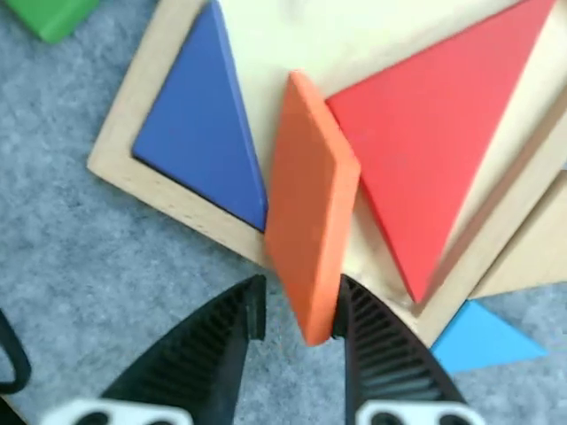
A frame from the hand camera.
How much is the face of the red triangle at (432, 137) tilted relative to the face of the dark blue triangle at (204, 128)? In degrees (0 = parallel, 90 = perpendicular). 1°
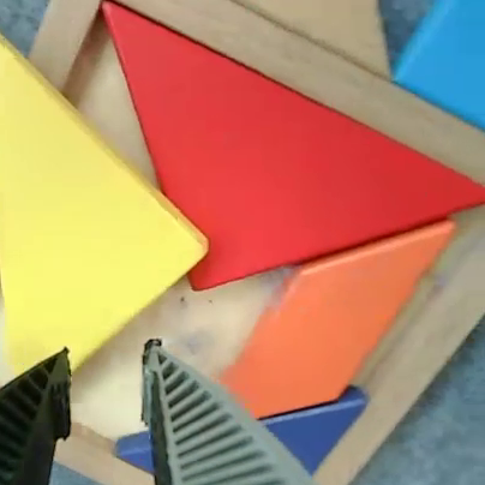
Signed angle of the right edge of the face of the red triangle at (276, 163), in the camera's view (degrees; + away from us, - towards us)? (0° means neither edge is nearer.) 10
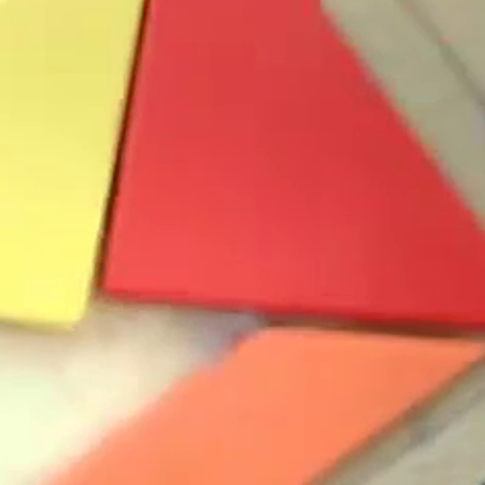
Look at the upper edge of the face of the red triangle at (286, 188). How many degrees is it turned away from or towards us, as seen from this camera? Away from us by 7°
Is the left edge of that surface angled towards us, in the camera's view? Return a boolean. True
